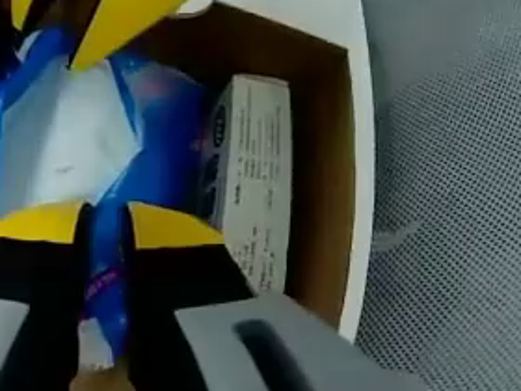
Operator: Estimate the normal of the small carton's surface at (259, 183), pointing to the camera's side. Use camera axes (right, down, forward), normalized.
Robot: (0.45, -0.19, -0.87)
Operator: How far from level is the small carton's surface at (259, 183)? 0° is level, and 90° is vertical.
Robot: 1°
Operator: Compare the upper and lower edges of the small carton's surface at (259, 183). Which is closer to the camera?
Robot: The lower edge
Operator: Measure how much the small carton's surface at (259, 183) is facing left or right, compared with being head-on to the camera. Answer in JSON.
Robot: {"direction": "right", "degrees": 27}
